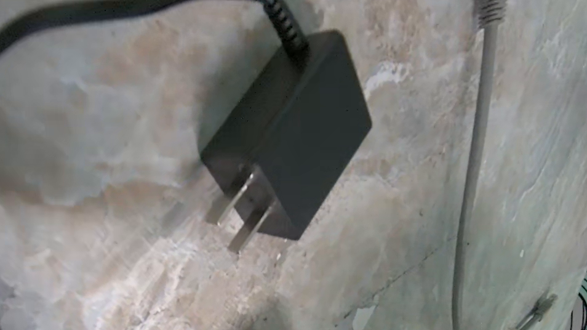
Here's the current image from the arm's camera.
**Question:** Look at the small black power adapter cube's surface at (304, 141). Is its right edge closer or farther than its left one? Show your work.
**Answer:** Normal (right, down, forward): [0.74, 0.04, -0.67]
Result: farther

